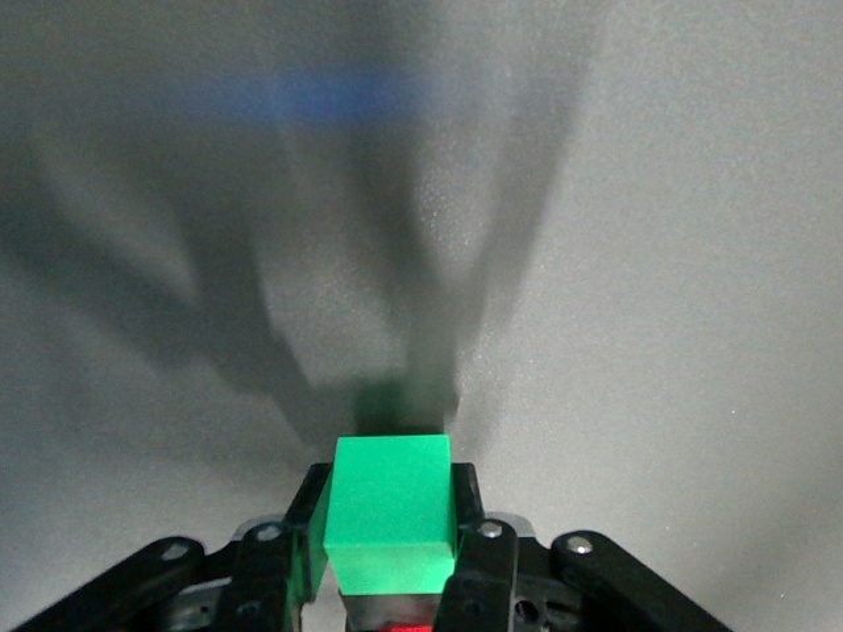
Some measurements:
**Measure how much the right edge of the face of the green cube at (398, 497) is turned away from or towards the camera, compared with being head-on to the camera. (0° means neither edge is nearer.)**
Towards by 2 degrees

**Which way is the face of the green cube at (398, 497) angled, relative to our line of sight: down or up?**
Up

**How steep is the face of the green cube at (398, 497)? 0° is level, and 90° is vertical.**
90 degrees

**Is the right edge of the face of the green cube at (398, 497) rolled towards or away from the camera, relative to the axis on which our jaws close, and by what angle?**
Away by 1 degree

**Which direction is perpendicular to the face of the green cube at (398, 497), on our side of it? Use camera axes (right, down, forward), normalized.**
[0.00, -0.80, -0.60]

